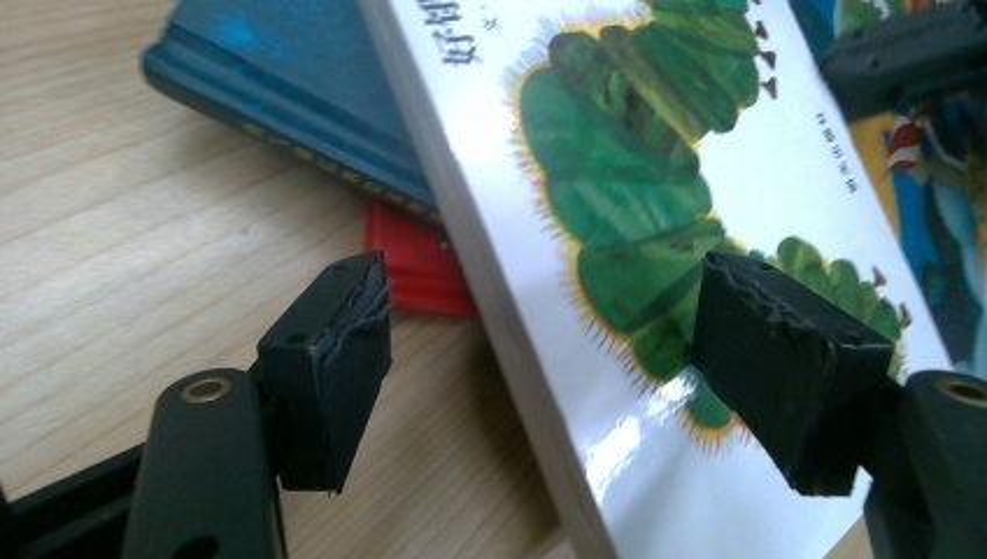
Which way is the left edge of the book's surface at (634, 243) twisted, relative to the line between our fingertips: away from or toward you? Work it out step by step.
Normal (right, down, forward): x=0.41, y=-0.19, z=-0.89
Line between the fingertips: x=1.00, y=0.00, z=0.00
Result: Toward me
